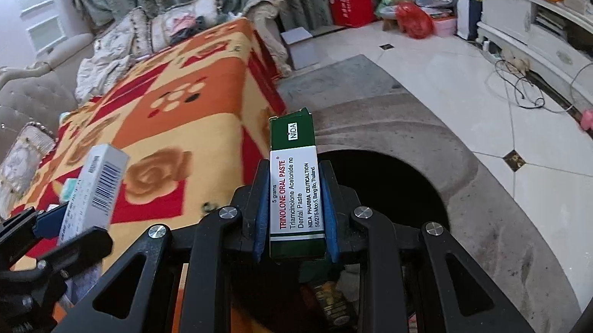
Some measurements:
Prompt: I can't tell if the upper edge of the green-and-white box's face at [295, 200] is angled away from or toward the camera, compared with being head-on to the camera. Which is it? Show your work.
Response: Normal (right, down, forward): x=-0.11, y=-0.42, z=-0.90
Result: Away from the camera

